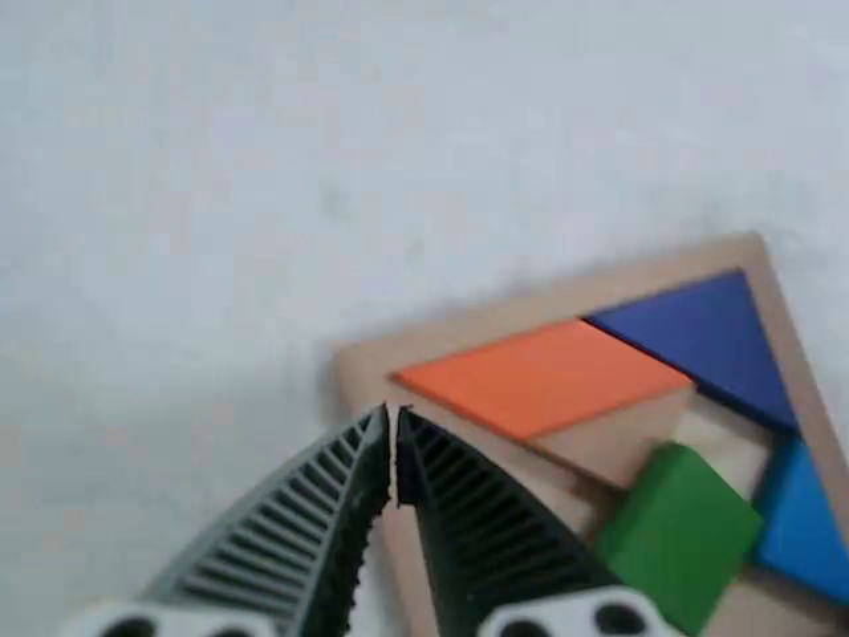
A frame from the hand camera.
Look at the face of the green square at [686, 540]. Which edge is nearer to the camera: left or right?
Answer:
left
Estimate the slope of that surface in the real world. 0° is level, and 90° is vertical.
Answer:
3 degrees
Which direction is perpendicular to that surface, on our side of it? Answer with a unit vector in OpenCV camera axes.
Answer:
[0.20, -0.15, -0.97]
